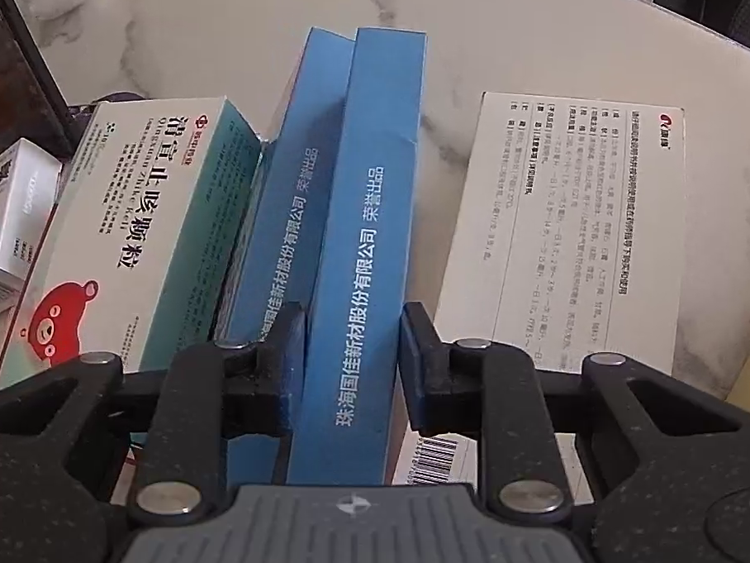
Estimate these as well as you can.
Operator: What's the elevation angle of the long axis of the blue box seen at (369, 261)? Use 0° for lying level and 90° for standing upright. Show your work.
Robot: Ends: upper (391, 29); lower (345, 491)
Axis, lower to upper (right, down, forward): x=0.09, y=-0.94, z=0.33
Up: x=-0.25, y=-0.33, z=-0.91
Result: 0 degrees.
